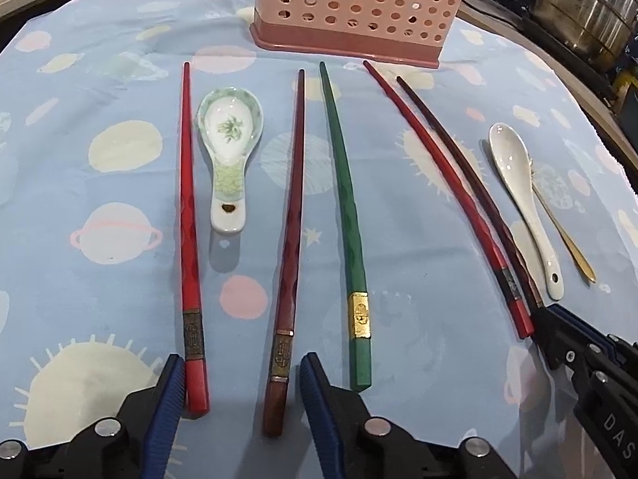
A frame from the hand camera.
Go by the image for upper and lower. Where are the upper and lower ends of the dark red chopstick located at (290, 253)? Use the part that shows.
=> (301, 69) and (270, 436)
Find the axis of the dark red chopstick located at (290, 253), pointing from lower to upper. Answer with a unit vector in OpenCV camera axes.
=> (0.03, -0.82, 0.57)
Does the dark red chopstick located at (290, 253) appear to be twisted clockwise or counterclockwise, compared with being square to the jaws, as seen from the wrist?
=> Clockwise
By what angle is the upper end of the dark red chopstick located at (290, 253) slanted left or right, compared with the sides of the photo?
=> 5 degrees right
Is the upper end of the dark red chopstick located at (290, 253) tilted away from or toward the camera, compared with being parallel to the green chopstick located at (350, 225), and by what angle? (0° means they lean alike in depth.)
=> 0 degrees
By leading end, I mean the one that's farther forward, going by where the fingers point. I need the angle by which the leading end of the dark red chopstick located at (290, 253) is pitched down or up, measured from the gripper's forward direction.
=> 46 degrees up
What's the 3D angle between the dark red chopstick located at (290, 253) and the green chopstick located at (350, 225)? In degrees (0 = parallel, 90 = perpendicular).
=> 4 degrees
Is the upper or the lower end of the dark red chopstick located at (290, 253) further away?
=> Upper
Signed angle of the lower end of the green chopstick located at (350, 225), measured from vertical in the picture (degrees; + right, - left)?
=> 7
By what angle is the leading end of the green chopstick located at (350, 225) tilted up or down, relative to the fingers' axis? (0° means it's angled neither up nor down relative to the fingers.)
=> 46 degrees up
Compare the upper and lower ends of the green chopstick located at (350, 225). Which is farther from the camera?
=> Upper
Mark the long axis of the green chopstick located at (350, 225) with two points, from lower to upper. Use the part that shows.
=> (361, 392) and (321, 62)
